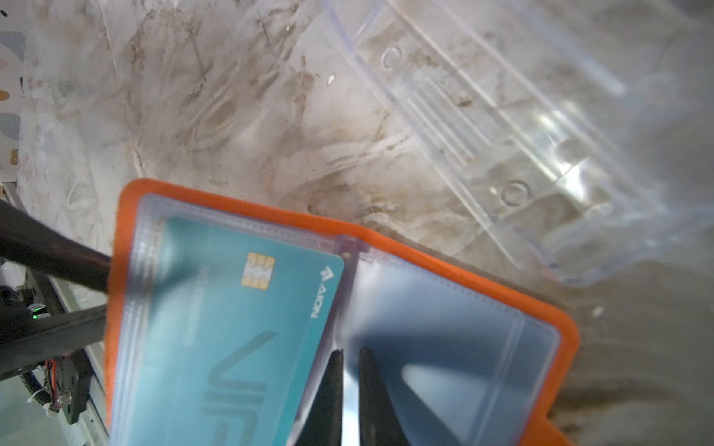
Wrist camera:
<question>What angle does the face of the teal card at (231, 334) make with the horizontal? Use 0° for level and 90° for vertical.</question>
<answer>42°.</answer>
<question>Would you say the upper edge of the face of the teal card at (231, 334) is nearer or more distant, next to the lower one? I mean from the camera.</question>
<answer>Nearer.</answer>
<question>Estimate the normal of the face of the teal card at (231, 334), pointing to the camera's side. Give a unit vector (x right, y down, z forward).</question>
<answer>(0.23, 0.23, -0.95)</answer>
